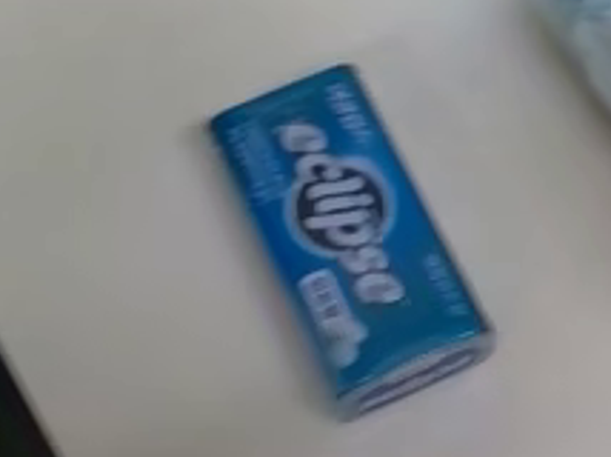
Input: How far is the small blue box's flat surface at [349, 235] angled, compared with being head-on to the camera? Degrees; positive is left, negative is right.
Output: 4
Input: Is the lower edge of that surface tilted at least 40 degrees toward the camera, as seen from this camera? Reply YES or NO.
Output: NO
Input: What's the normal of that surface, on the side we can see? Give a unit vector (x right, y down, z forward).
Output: (-0.10, -0.44, -0.89)
